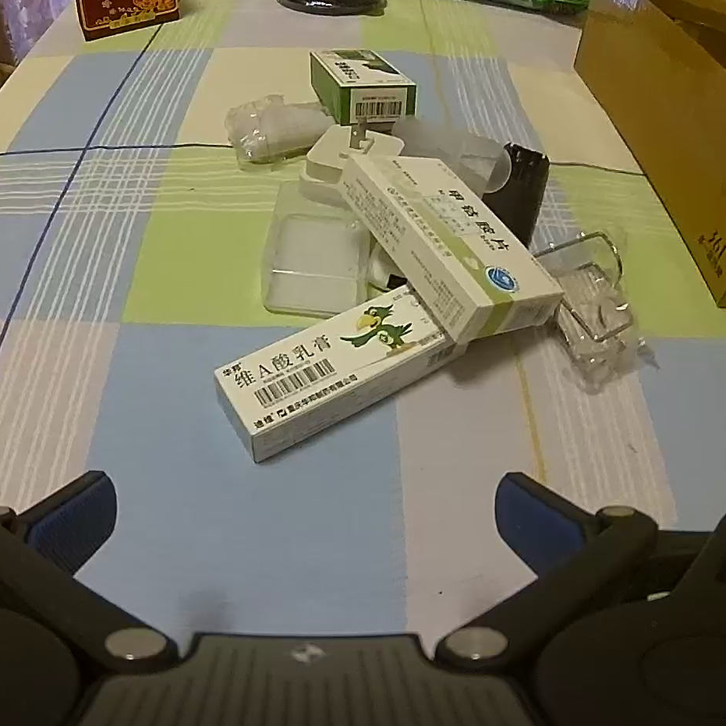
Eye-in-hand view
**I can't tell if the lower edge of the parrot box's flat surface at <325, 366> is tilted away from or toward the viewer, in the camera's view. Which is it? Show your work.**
Normal (right, down, forward): x=0.11, y=-0.56, z=-0.82
Result: Toward.

